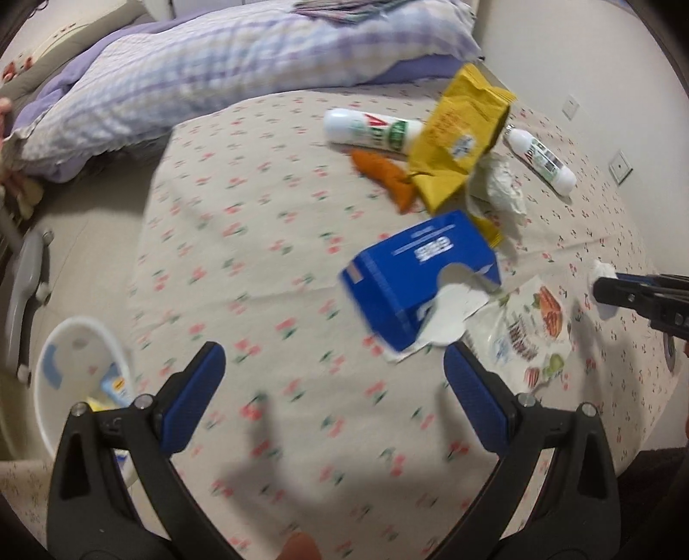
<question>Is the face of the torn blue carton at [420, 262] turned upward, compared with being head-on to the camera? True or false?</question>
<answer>true</answer>
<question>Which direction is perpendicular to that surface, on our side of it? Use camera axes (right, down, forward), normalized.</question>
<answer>[0.02, -0.41, -0.91]</answer>
